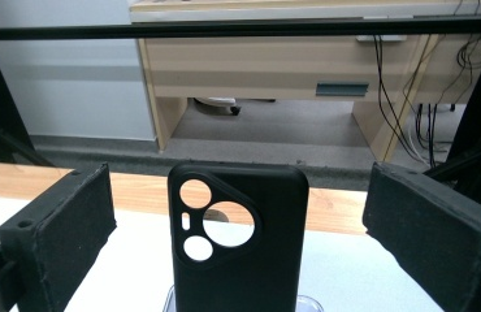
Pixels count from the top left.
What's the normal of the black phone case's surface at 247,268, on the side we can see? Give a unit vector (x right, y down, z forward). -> x=-0.05, y=0.30, z=-0.95
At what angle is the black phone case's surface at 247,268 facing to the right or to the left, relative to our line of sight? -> left by 3 deg
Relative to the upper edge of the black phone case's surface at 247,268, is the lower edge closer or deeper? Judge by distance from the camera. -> deeper
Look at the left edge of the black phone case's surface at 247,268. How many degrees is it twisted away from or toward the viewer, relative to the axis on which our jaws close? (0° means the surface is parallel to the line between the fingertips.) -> away by 8 deg
